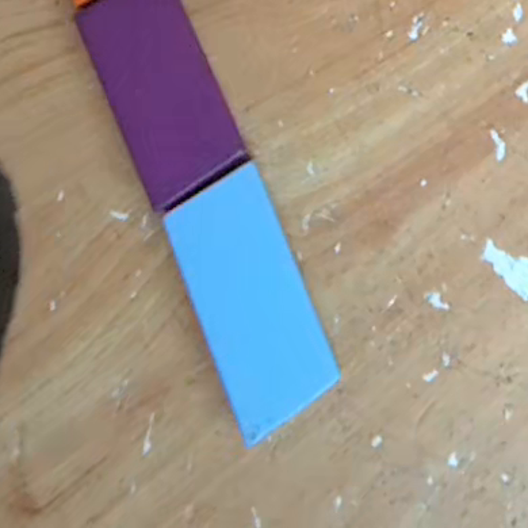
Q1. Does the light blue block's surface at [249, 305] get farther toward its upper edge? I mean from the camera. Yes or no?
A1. No

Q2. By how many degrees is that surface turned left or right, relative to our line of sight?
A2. Left by 1 deg

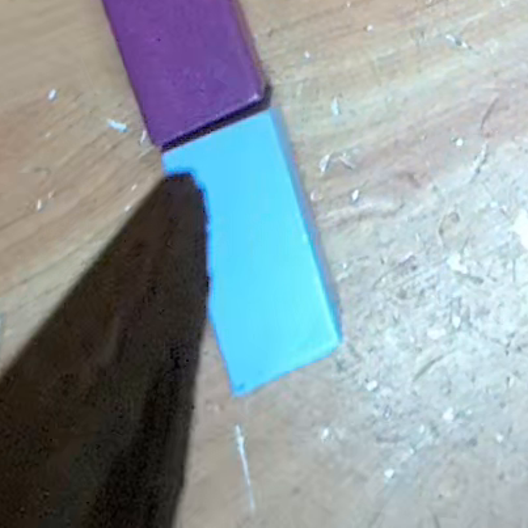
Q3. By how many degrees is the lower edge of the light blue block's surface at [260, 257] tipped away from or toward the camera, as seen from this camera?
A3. Away by 27 deg

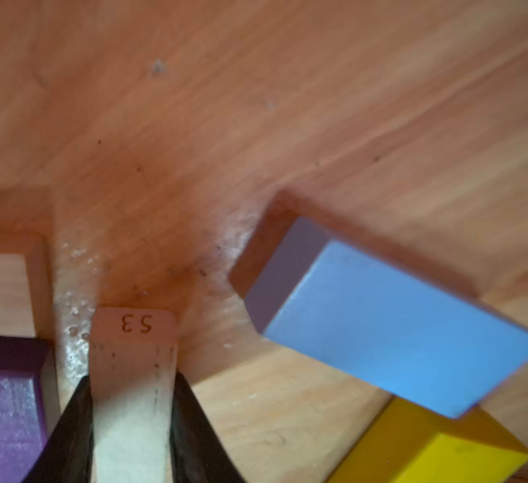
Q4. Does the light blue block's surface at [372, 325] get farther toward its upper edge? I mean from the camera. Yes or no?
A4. No

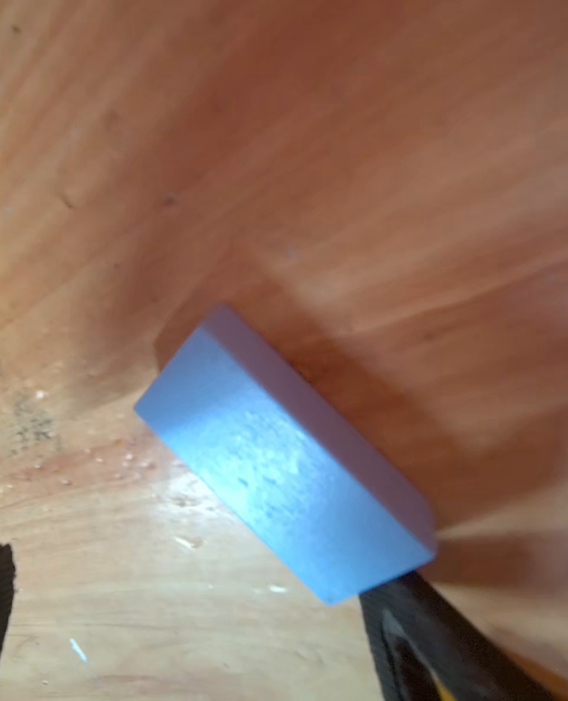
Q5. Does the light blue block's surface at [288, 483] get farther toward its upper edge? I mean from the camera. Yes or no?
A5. No

